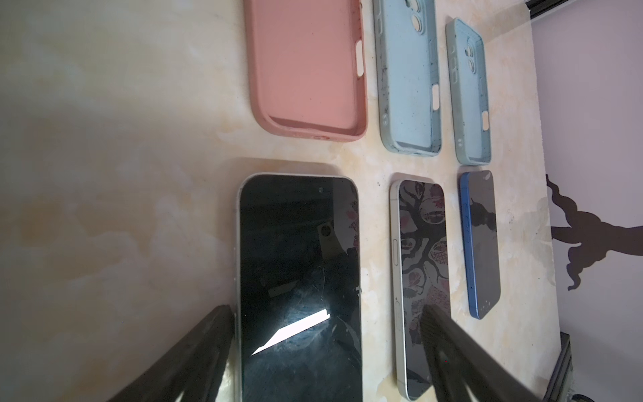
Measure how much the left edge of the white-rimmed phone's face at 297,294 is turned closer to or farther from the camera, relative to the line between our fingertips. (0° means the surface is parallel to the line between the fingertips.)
closer by 37 degrees
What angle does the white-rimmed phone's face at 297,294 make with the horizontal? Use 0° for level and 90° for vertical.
1 degree
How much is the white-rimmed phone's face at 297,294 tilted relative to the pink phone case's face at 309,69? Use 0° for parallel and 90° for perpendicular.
1 degree
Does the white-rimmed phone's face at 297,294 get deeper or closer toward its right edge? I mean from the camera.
deeper
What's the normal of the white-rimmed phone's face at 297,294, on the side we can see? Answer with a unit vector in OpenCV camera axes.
(0.59, -0.04, -0.81)
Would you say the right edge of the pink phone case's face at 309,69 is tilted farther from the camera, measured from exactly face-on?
yes
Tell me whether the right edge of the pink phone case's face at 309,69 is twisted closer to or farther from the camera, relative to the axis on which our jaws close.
farther
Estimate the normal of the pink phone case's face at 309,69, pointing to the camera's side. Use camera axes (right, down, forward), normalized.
(0.60, -0.04, -0.80)
